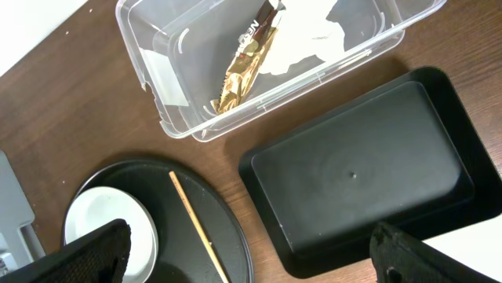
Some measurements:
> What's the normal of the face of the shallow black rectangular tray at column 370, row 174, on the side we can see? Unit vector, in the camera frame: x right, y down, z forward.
x=-0.25, y=0.06, z=-0.97
